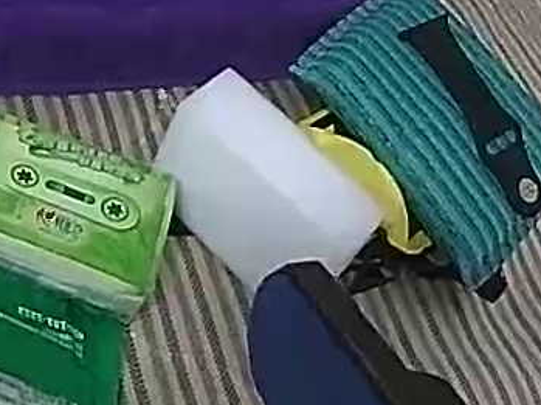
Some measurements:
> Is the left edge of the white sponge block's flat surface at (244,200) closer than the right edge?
no
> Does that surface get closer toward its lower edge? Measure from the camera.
no
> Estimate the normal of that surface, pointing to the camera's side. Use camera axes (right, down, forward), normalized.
(-0.56, 0.47, -0.68)
